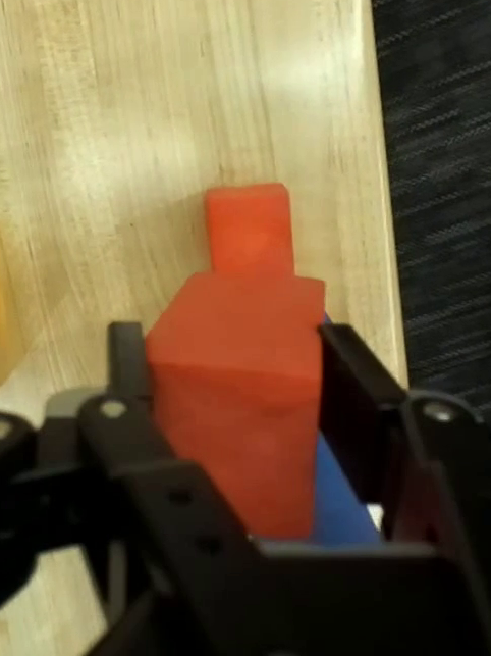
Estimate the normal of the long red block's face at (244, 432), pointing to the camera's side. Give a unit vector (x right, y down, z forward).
[-0.07, 0.23, -0.97]
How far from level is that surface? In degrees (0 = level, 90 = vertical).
6 deg
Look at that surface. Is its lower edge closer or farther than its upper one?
farther
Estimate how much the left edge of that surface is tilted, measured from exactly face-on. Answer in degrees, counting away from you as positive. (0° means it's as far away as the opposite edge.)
5
